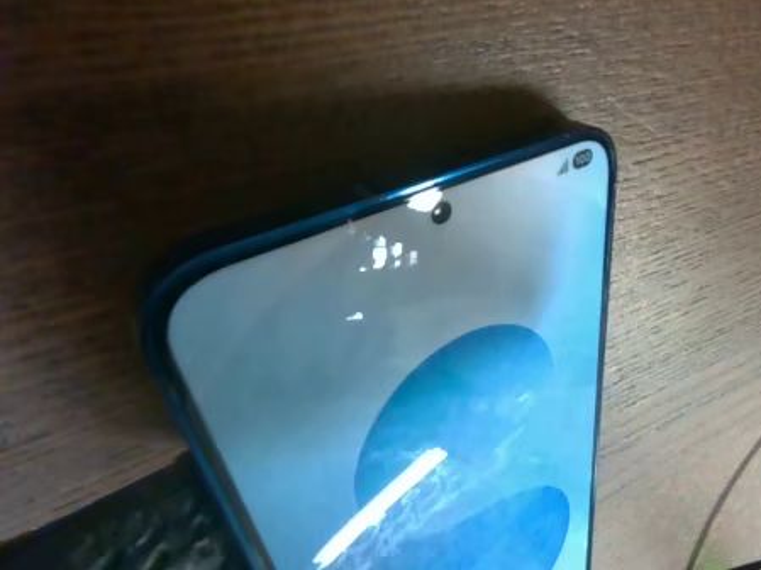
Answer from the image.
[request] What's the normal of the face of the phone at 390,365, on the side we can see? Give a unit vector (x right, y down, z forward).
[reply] [0.39, 0.39, -0.83]
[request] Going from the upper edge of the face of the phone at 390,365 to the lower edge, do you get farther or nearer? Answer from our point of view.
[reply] farther
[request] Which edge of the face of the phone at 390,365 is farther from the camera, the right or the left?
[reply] right
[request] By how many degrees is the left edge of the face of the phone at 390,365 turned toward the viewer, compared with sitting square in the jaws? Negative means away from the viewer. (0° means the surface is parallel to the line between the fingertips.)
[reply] 38
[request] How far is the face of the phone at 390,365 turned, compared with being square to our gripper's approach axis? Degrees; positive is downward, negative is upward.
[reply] 1
